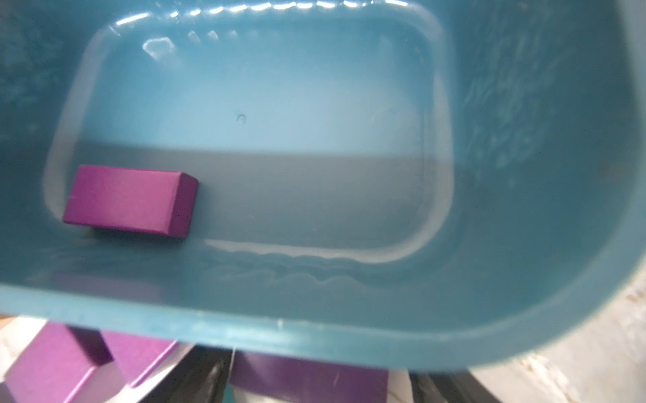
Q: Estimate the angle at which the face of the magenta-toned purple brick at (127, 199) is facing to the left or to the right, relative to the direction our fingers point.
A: Left by 8°.
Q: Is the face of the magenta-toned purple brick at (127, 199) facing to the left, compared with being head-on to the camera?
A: Yes.
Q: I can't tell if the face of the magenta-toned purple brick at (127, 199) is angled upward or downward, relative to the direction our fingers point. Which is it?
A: Up.
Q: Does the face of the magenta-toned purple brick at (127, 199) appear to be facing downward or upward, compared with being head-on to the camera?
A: Up.
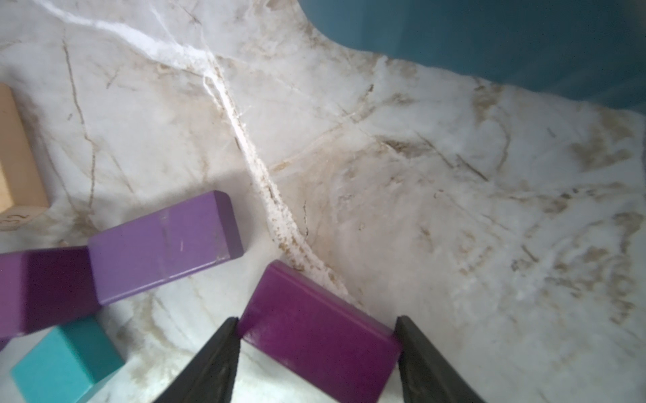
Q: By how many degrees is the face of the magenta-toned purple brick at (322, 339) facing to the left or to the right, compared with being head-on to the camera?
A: Left by 4°.
